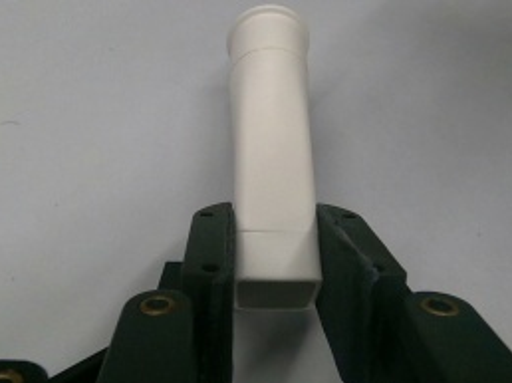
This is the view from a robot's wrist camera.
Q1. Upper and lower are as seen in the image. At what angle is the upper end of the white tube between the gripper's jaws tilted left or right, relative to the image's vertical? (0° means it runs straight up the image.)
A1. Left by 3 degrees.

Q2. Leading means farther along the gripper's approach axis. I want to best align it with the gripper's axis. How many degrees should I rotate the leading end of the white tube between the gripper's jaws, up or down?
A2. Turn it down by 51 degrees.

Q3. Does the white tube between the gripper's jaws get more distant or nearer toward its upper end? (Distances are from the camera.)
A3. More distant.

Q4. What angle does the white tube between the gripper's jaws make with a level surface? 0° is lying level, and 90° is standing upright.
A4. 8 degrees.

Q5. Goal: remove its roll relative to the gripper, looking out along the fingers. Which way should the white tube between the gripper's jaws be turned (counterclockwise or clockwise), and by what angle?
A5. Turn it clockwise by 2 degrees.

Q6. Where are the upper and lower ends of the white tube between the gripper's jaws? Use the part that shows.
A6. 264,6 and 281,309

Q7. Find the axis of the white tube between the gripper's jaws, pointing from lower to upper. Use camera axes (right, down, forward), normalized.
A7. (-0.03, -0.89, 0.46)

